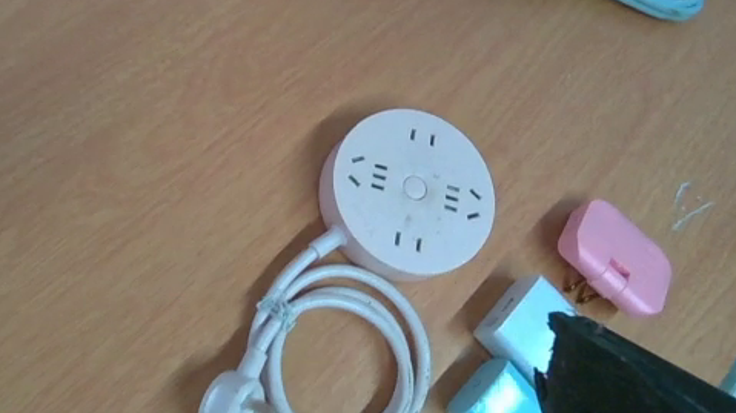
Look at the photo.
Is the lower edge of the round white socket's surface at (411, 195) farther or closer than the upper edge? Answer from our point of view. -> closer
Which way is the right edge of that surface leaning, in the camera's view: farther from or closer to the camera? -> farther
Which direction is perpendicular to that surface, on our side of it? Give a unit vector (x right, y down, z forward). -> (0.34, -0.27, -0.90)
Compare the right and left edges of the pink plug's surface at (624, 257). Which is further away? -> right
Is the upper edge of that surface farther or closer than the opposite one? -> farther
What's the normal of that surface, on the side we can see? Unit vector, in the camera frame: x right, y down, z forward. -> (0.46, -0.40, -0.79)
